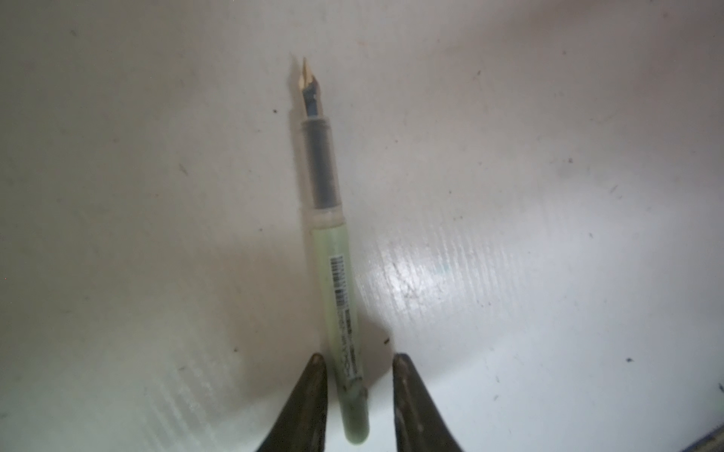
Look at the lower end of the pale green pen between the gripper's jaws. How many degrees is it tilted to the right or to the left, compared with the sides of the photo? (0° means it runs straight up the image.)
to the right by 8°
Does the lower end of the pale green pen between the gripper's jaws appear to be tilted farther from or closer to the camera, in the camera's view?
farther from the camera
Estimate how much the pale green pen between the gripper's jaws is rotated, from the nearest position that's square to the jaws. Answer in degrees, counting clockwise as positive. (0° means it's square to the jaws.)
-7
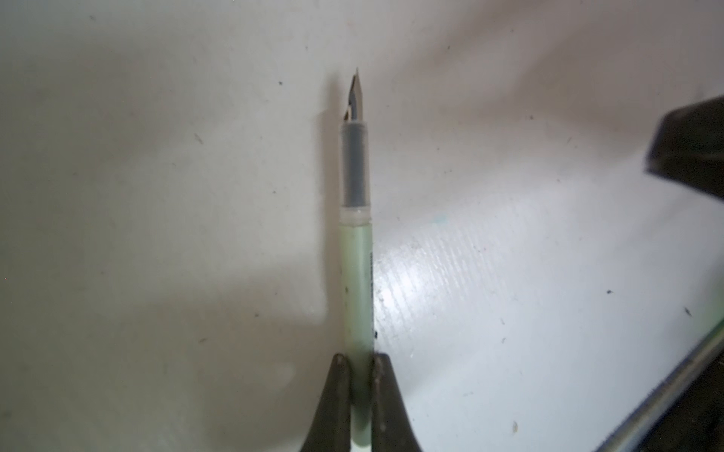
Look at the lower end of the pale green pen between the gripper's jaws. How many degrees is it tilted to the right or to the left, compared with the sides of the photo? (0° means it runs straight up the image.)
to the right by 2°
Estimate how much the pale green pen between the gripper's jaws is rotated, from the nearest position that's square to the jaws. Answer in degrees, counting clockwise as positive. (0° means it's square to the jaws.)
-2
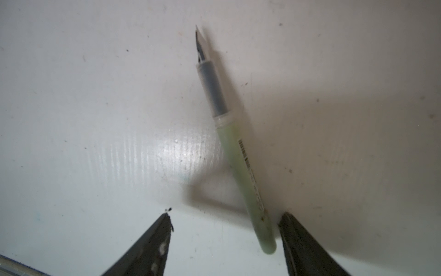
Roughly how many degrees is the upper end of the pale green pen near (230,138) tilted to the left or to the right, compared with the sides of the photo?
to the left by 20°
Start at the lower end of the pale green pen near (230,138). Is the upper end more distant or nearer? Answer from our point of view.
nearer
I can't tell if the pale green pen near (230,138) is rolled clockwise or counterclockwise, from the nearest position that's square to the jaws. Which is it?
counterclockwise
